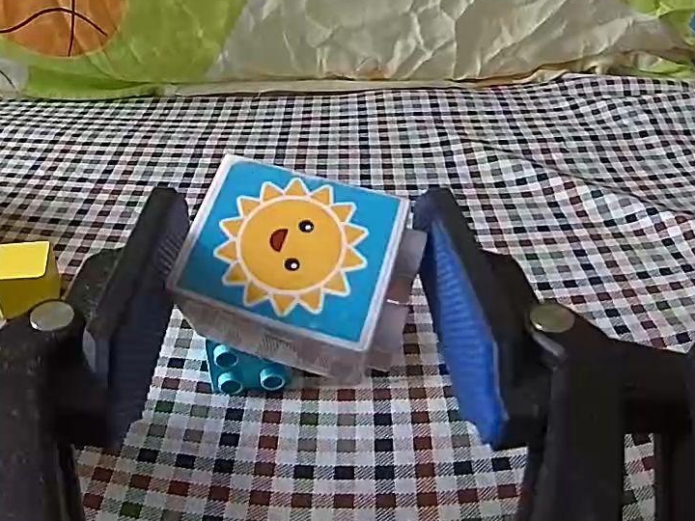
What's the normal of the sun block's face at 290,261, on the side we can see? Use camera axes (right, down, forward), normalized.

x=0.03, y=-0.38, z=-0.93

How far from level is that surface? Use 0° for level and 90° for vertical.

29°.

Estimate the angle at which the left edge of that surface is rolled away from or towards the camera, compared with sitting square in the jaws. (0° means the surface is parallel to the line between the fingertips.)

Away by 2°.

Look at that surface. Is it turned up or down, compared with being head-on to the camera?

Up.

